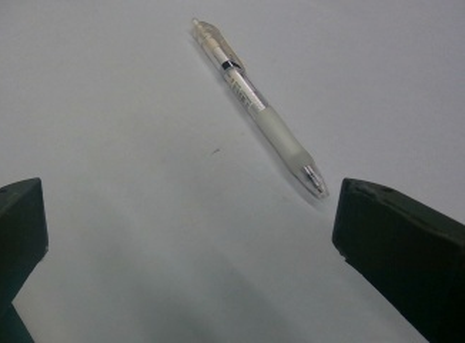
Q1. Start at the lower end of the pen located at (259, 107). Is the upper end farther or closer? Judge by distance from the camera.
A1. farther

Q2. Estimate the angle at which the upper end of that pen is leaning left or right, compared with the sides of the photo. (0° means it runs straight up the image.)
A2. 36 deg left

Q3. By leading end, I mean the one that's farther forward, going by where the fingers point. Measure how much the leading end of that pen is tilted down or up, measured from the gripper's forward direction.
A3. 39 deg up

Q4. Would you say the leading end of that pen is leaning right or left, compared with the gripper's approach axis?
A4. left

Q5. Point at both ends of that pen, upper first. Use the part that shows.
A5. (194, 18) and (323, 197)

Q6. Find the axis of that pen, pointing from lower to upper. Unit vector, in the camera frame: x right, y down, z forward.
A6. [-0.44, -0.79, 0.42]

